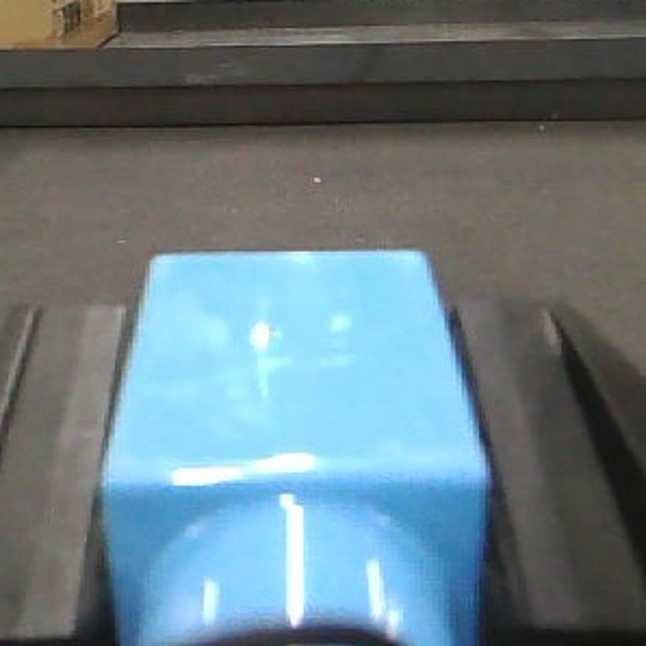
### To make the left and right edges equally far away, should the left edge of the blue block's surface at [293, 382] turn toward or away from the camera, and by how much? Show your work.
Normal (right, down, forward): (0.03, -0.83, -0.55)
Result: Turn it away from the camera by 2 degrees

